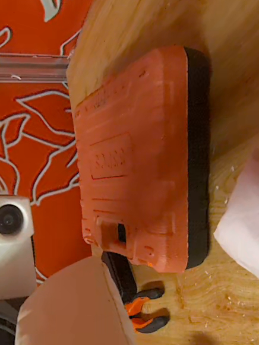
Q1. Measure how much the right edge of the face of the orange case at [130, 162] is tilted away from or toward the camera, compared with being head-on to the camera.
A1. 65° toward

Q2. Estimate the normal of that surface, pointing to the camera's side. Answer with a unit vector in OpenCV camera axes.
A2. (-0.91, 0.04, -0.42)

